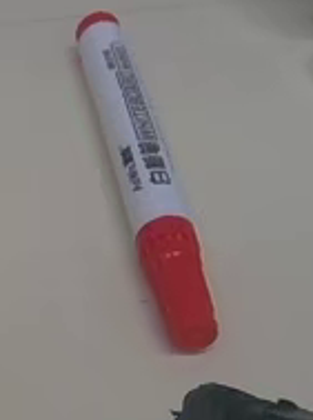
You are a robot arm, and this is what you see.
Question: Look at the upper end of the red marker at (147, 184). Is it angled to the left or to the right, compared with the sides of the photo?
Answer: left

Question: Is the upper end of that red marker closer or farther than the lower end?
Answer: farther

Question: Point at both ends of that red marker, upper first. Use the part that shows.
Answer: (90, 14) and (201, 350)

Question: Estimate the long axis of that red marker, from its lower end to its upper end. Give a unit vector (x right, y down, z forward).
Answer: x=-0.21, y=-0.62, z=0.75

